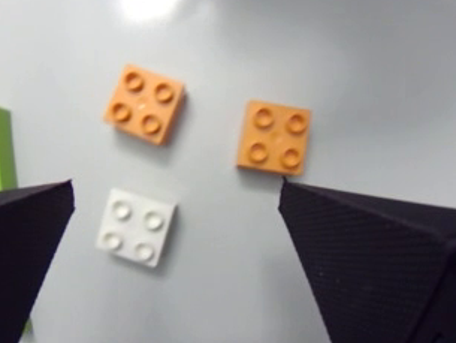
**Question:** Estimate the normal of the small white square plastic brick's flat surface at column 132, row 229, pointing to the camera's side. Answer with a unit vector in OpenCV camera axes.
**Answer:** x=0.05, y=0.01, z=-1.00

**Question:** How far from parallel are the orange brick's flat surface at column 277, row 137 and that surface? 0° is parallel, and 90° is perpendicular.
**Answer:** 1 deg.

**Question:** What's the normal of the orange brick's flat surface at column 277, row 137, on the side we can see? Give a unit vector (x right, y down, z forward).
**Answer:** x=0.06, y=0.02, z=-1.00

